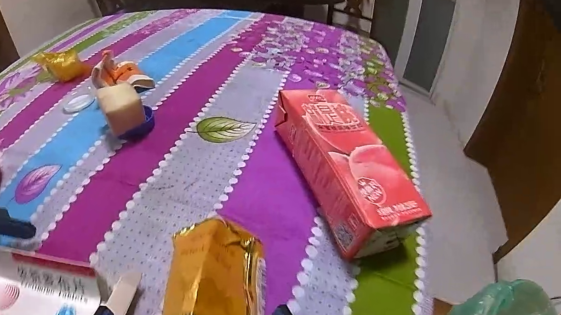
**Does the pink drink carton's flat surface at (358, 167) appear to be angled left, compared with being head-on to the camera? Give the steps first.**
Normal (right, down, forward): (0.14, -0.72, -0.68)
Result: nope

